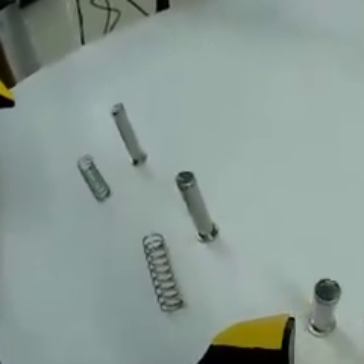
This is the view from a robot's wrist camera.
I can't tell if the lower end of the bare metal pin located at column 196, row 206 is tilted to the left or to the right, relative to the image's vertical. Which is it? Right.
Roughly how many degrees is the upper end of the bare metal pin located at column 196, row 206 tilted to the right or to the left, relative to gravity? 1° left.
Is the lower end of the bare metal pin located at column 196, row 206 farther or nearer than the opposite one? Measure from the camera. Farther.
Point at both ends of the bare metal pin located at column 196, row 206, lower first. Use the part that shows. column 211, row 240 and column 182, row 171
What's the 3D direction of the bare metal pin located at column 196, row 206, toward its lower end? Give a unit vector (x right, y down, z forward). x=0.28, y=0.65, z=0.71
